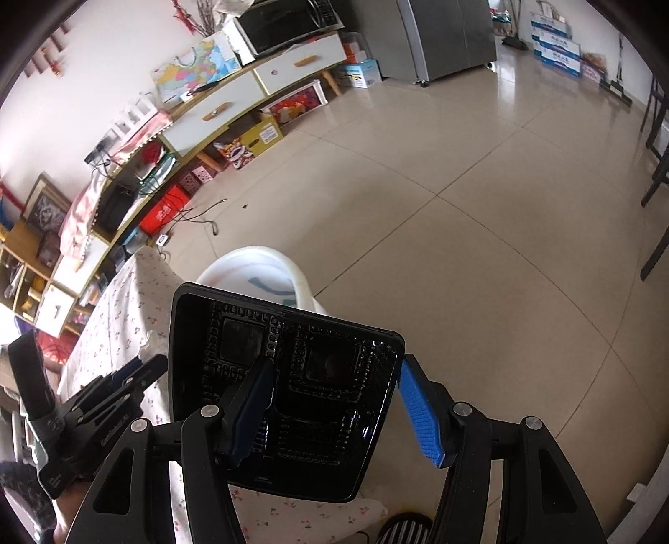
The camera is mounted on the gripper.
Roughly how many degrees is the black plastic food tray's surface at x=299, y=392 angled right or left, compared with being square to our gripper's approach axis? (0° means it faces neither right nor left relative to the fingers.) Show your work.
Normal (right, down, forward): x=0.07, y=-0.08, z=-0.99
Fingers: x=0.00, y=-0.17, z=0.99
Result: 5° right
